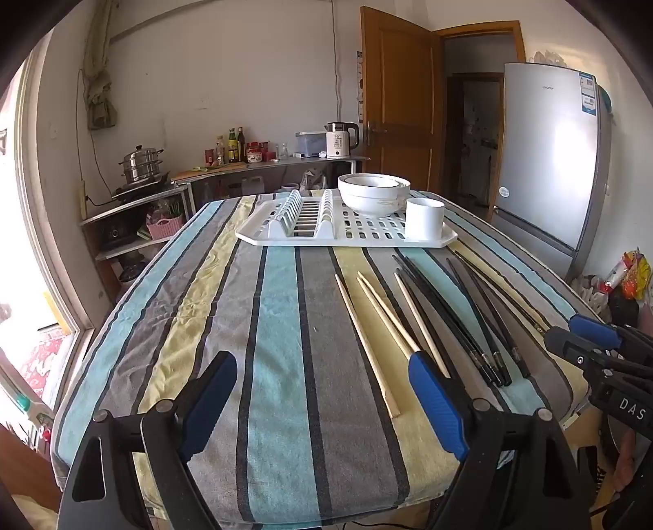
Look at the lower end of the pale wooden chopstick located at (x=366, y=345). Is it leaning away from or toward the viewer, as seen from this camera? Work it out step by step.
Ends: lower (x=396, y=416); upper (x=335, y=274)
Axis, upper to lower (right, down, forward): x=0.19, y=0.48, z=-0.86
Result: Toward.

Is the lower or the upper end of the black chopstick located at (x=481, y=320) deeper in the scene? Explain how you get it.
Ends: lower (x=509, y=385); upper (x=446, y=258)
Axis, upper to lower (right, down, forward): x=-0.12, y=0.47, z=-0.87
Result: Upper.

